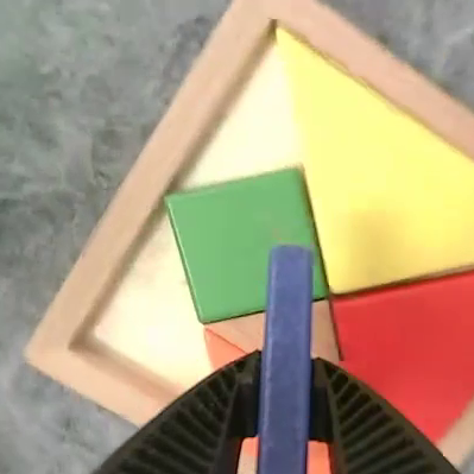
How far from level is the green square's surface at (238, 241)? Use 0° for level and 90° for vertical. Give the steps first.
Normal (right, down, forward): (-0.11, 0.08, -0.99)
Up: (-0.10, 0.08, -0.99)
Result: 0°
